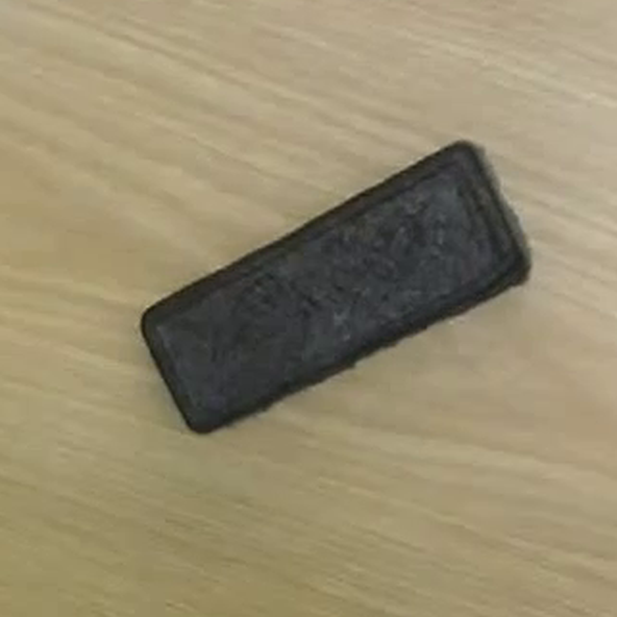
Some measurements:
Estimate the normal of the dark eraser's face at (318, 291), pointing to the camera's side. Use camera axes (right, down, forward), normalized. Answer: (-0.14, -0.03, -0.99)
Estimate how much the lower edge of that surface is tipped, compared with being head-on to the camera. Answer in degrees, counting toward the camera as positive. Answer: 2
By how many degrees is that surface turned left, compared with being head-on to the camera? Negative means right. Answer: 8
